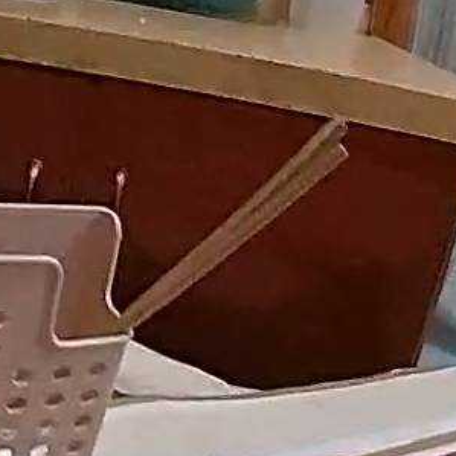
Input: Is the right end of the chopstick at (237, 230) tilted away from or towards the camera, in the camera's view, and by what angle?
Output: 15 degrees towards
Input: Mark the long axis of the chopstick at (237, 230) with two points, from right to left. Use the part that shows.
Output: (350, 127) and (119, 328)
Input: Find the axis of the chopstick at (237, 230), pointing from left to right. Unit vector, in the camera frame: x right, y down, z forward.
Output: (0.75, -0.61, -0.26)
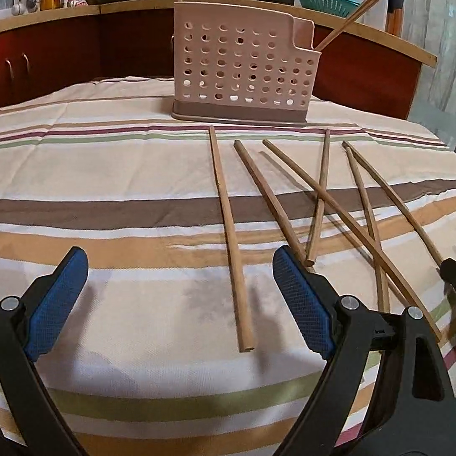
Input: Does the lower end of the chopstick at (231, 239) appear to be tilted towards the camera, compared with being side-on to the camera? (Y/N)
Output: Y
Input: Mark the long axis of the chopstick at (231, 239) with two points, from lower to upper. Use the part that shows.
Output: (247, 351) and (209, 126)
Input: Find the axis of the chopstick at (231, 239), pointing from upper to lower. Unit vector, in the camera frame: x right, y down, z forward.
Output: (0.13, 0.74, -0.66)
